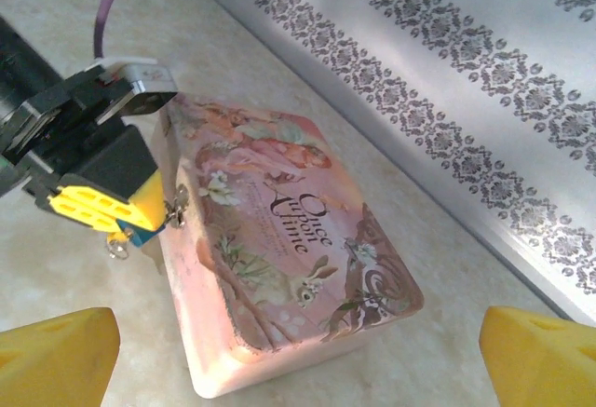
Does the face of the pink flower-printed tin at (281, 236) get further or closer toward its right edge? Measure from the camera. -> further
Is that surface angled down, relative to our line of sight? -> no
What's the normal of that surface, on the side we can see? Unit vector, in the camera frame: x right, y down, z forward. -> [0.46, -0.61, -0.64]
